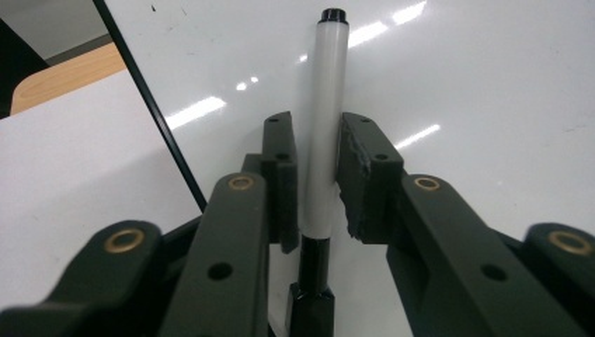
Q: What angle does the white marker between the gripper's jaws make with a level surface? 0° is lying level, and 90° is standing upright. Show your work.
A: Ends: lower (x=315, y=238); upper (x=334, y=9)
Axis, upper to lower (right, down, forward): (-0.07, 0.98, 0.18)
Up: (-0.15, -0.50, -0.85)
Result: 40°.
